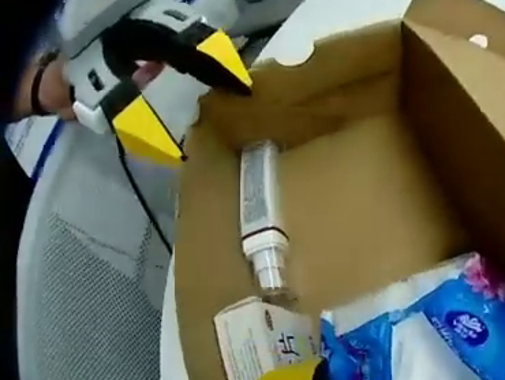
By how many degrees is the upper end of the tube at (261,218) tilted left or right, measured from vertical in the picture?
left by 5 deg
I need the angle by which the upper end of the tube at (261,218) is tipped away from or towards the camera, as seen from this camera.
away from the camera by 28 deg
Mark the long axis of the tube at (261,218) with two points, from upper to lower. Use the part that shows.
(259,141) and (272,293)
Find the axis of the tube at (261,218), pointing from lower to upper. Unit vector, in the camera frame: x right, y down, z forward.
[-0.05, -0.85, 0.52]
